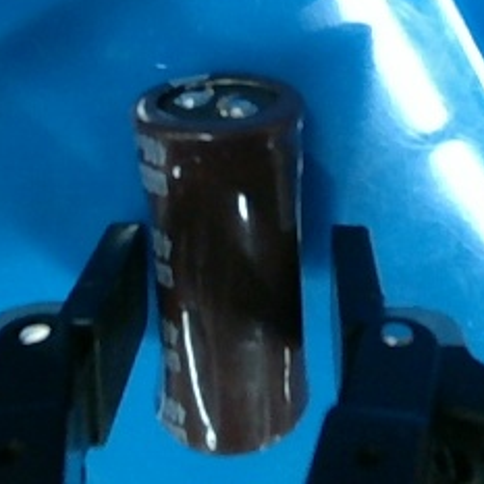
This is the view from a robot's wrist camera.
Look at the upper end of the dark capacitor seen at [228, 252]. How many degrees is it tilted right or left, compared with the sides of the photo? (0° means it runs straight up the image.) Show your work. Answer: Ends: upper [218, 73]; lower [239, 454]
Result: Left by 3°
